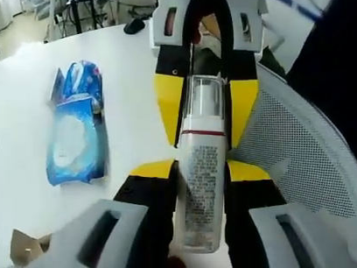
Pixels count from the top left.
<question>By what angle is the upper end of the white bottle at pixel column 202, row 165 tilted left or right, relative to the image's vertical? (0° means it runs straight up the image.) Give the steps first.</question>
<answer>Ends: upper column 205, row 76; lower column 199, row 252
Result: 2 deg right.</answer>
